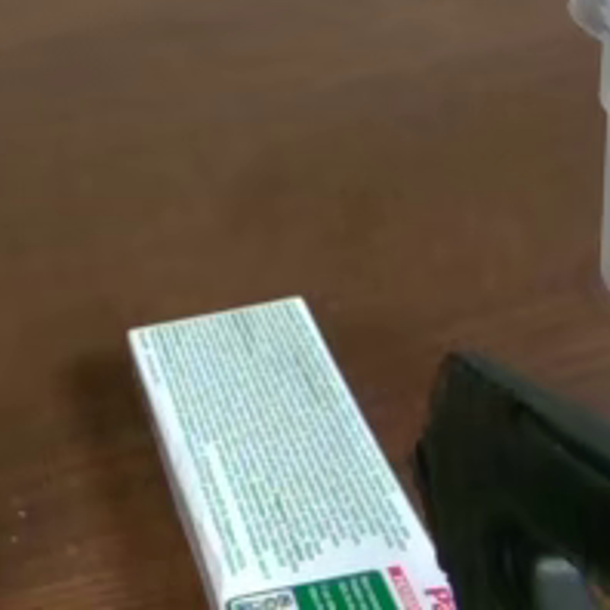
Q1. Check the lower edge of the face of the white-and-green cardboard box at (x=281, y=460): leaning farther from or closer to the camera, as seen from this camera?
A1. Closer to the camera.

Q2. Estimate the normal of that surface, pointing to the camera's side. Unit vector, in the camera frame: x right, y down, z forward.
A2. (-0.01, -0.72, -0.70)

